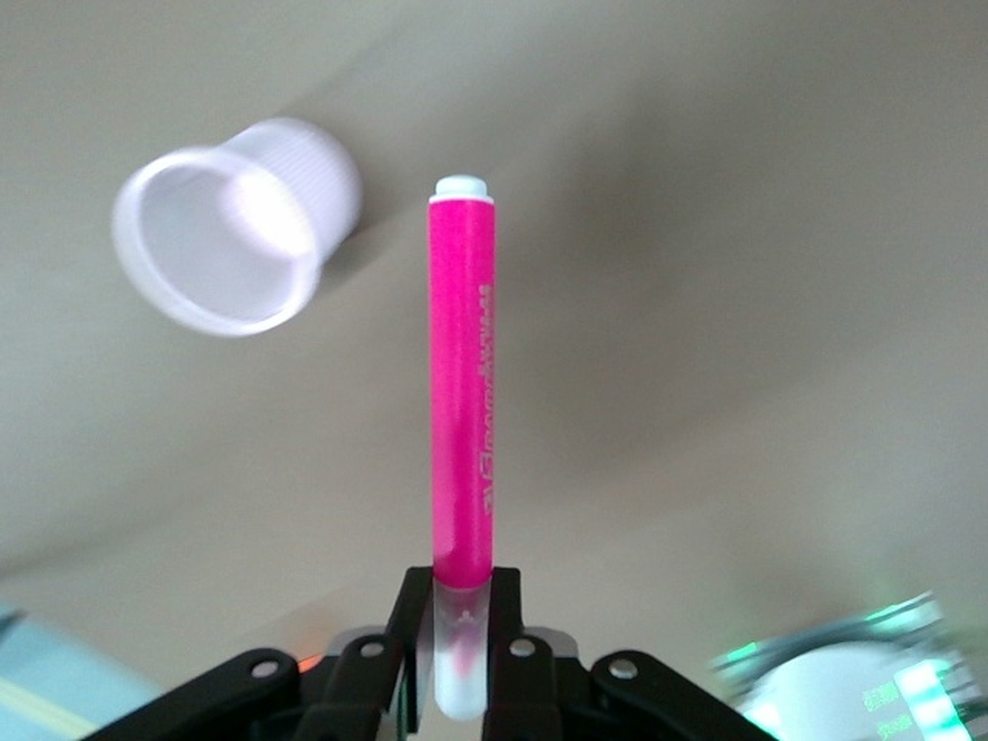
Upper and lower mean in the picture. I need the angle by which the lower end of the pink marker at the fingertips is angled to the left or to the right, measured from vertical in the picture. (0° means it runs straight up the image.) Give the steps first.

Ends: lower (461, 588); upper (464, 176)
Result: 0 degrees

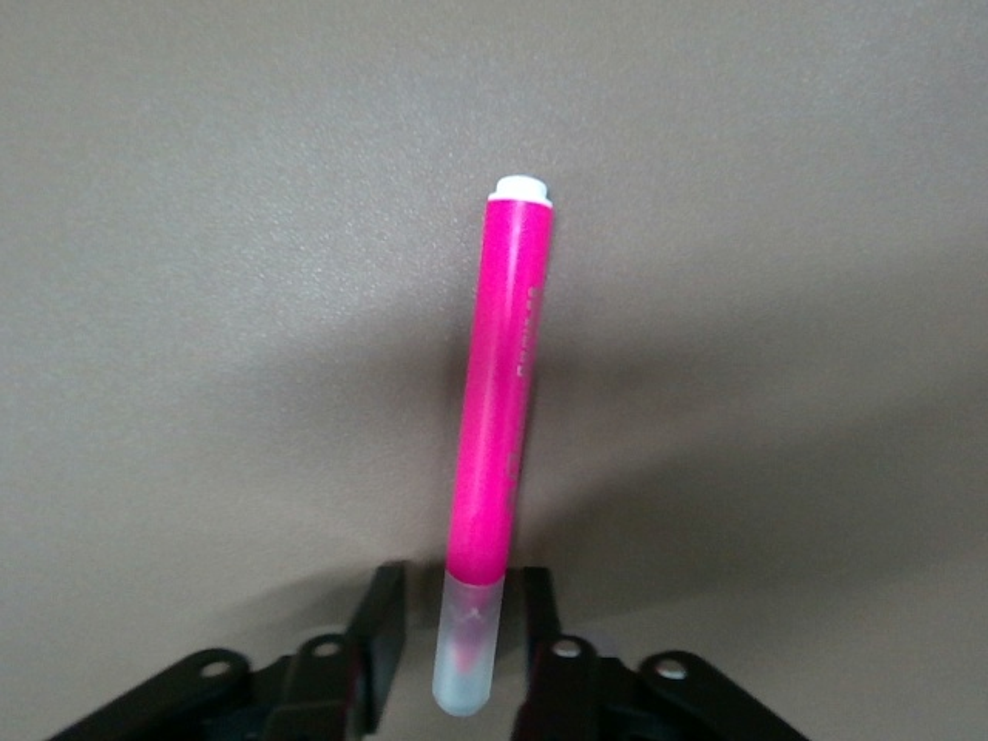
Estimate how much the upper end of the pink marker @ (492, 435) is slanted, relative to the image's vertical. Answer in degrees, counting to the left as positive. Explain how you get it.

Ends: upper (524, 176); lower (458, 715)
Result: -7

